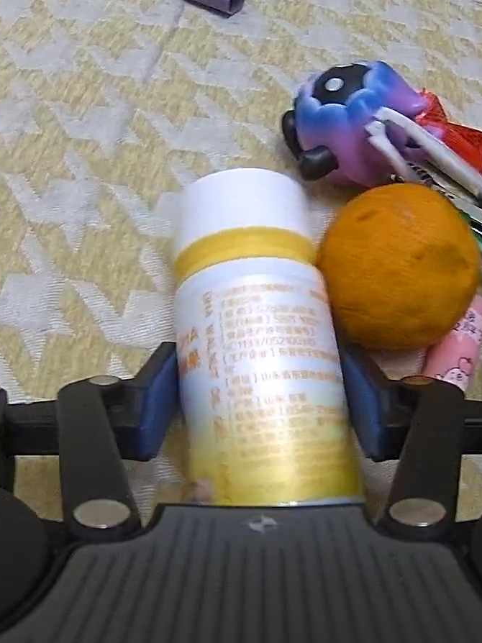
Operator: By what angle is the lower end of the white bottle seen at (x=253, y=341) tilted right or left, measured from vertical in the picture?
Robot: Right by 5°
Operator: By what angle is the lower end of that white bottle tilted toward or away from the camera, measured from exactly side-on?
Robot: Toward the camera by 25°
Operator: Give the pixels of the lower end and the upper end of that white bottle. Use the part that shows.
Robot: (x=269, y=513) and (x=238, y=169)
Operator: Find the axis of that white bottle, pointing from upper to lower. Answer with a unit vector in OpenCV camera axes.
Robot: x=0.07, y=0.91, z=-0.42
